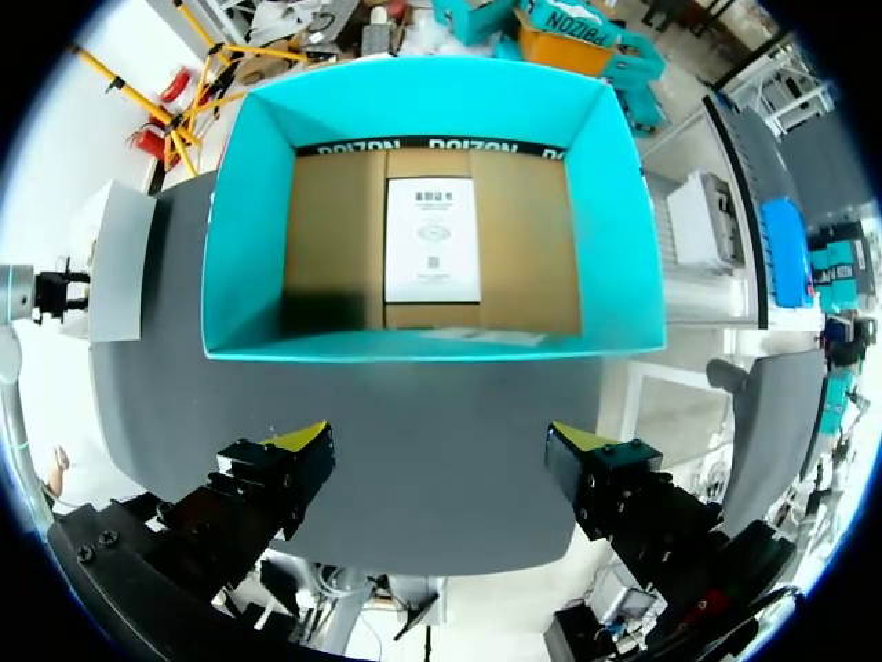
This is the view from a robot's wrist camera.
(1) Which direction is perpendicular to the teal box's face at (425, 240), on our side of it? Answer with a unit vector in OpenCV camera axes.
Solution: [0.01, 0.03, -1.00]
